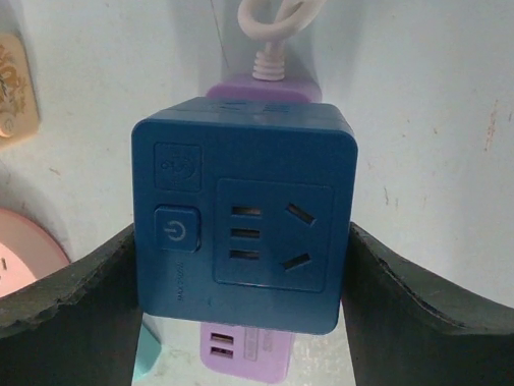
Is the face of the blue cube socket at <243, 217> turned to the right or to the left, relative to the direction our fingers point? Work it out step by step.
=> Normal (right, down, forward): [-0.13, 0.30, -0.95]
Fingers: [-0.02, -0.79, 0.61]
Result: to the left
